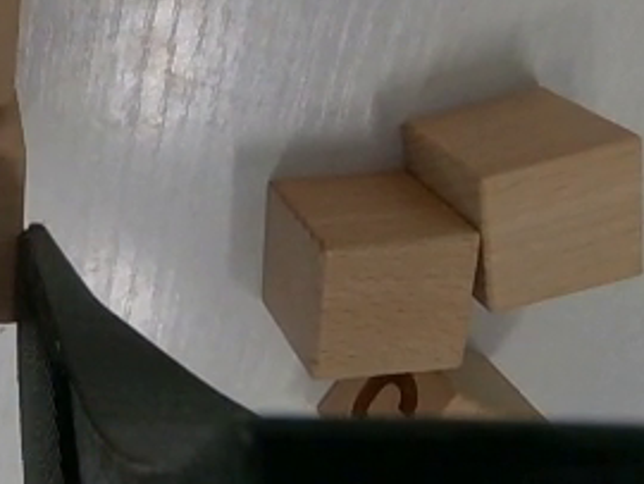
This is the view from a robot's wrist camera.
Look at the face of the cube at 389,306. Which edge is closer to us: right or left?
left
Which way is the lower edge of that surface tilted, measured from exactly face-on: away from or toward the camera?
away
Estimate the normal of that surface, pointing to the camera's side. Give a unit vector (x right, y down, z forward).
x=0.35, y=0.46, z=-0.82
